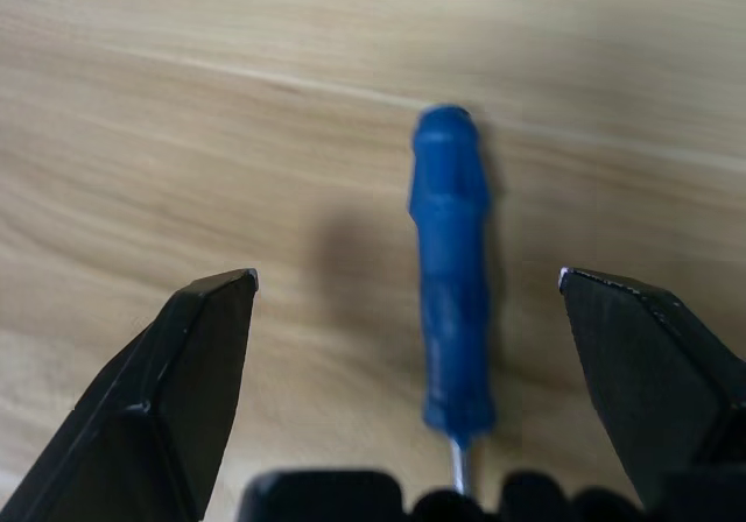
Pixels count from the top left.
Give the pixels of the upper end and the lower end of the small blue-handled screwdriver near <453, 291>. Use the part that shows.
<444, 105> and <461, 493>

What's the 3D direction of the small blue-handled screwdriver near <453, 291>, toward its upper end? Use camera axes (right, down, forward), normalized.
(-0.01, -0.99, 0.16)

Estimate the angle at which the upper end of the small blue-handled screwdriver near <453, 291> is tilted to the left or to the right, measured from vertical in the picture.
3° left

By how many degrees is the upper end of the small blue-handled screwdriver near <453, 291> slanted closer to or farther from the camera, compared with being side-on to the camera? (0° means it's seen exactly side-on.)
6° farther

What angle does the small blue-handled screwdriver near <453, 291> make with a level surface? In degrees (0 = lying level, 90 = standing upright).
5°

